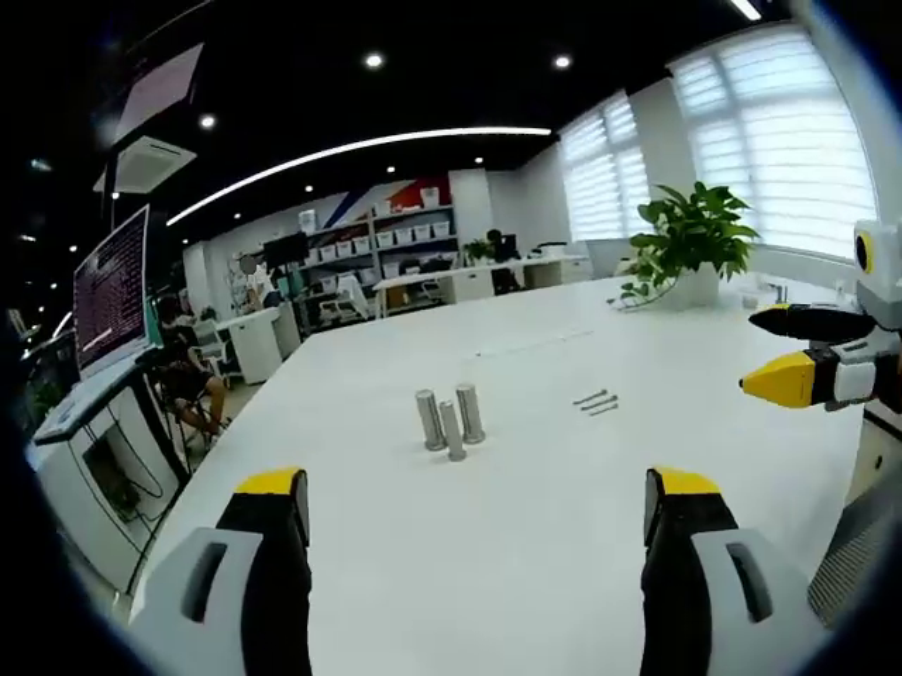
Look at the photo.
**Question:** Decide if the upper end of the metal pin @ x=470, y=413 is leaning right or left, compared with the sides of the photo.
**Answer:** Left.

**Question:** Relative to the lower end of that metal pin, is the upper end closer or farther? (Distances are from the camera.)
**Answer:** Closer.

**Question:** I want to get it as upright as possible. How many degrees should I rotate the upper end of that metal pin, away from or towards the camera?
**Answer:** Turn it 1 degree towards the camera.

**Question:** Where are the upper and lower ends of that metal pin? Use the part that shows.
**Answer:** x=464, y=383 and x=475, y=444

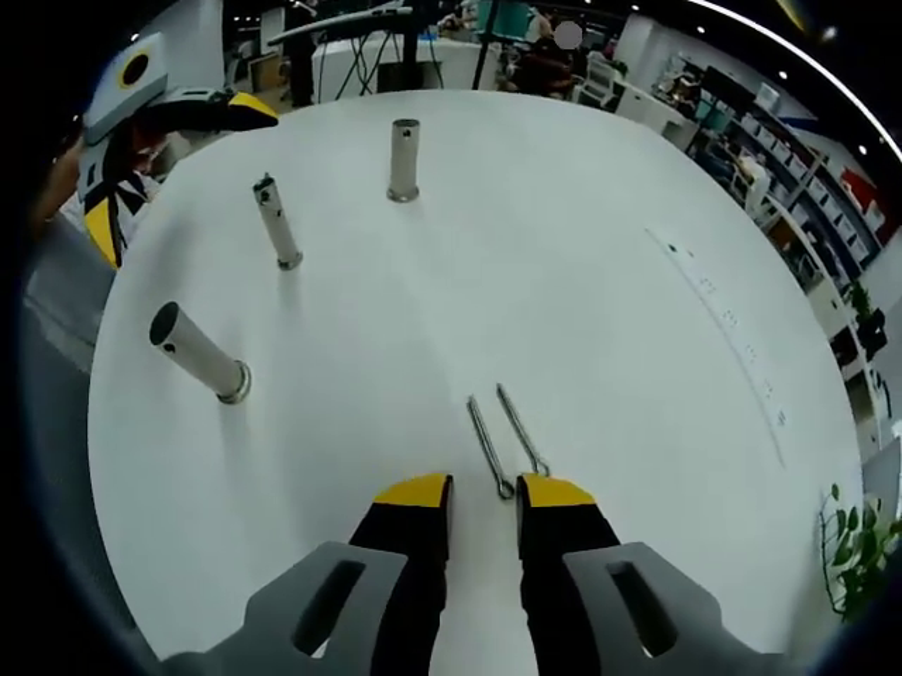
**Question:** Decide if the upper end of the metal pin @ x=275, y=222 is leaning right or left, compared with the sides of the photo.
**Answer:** Left.

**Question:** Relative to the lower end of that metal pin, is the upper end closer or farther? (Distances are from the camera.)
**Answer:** Closer.

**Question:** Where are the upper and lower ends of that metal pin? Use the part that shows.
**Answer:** x=261, y=176 and x=293, y=267

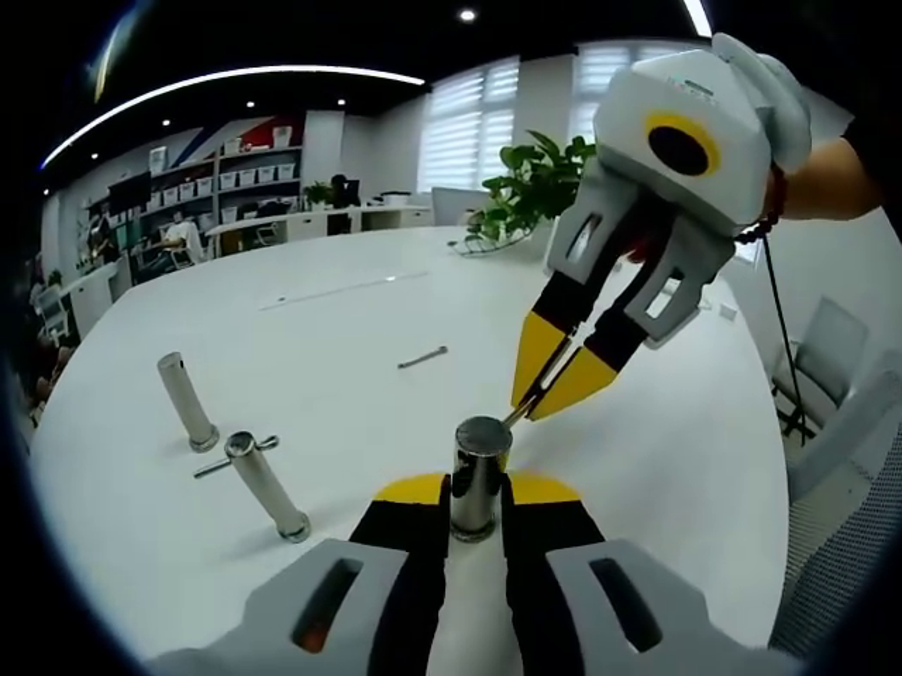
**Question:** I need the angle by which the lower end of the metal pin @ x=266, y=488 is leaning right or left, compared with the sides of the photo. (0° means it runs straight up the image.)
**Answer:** 35 degrees right.

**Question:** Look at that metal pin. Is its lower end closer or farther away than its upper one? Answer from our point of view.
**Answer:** Farther away.

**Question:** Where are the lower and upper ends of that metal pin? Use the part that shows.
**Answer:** x=305, y=539 and x=232, y=434

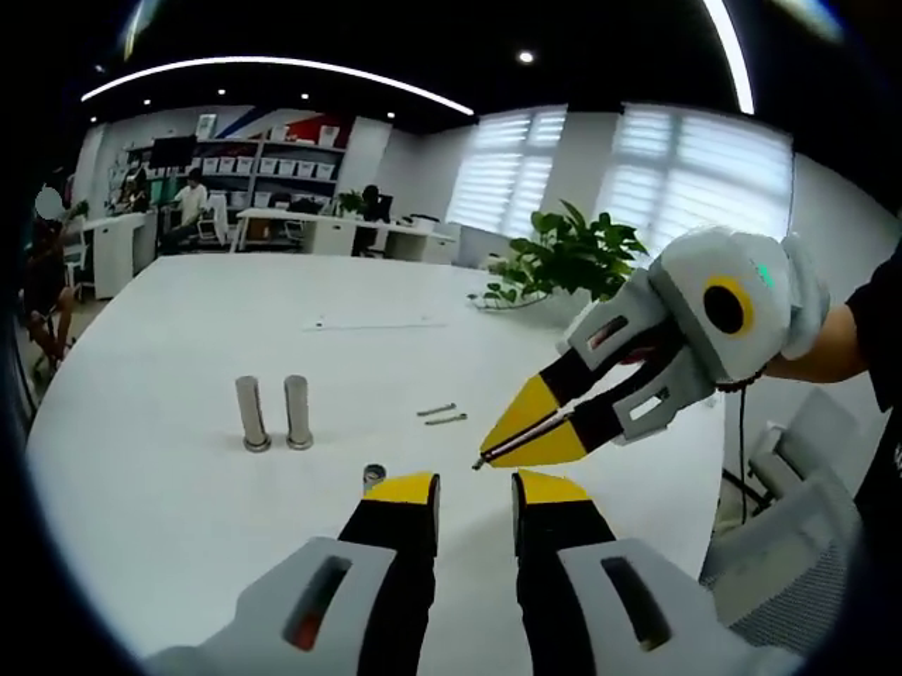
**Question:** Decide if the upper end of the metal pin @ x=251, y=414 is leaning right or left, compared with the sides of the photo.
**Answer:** Left.

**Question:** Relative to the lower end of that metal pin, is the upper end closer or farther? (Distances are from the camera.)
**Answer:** Closer.

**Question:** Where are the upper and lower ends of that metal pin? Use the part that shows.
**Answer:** x=245, y=376 and x=259, y=452

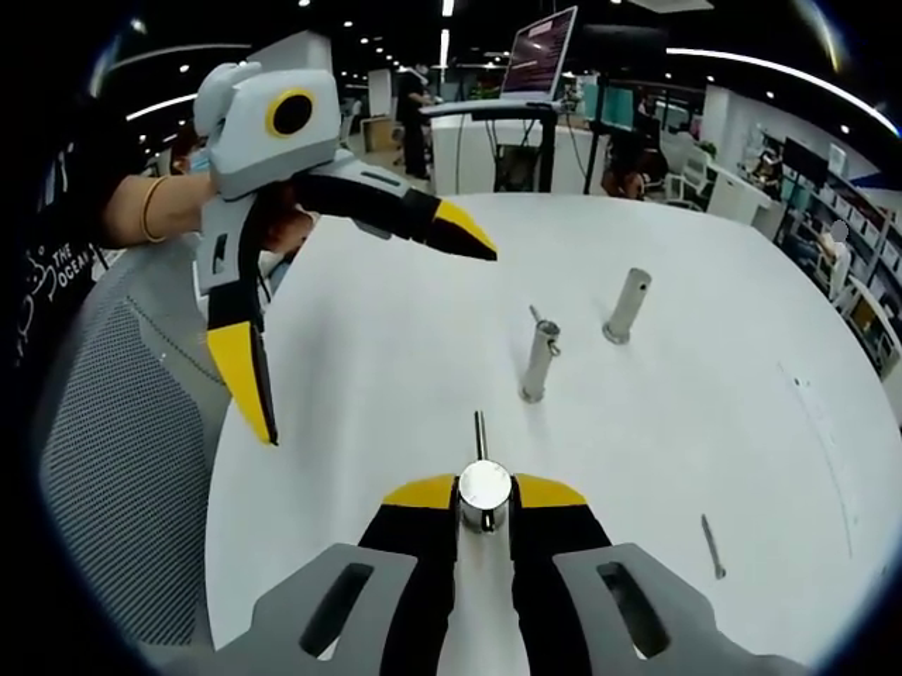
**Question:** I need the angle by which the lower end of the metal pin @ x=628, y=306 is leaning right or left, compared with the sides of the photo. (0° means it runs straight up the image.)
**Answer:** 23 degrees left.

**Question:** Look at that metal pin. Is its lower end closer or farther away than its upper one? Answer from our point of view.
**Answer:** Farther away.

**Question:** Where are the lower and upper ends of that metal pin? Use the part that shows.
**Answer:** x=611, y=341 and x=643, y=270

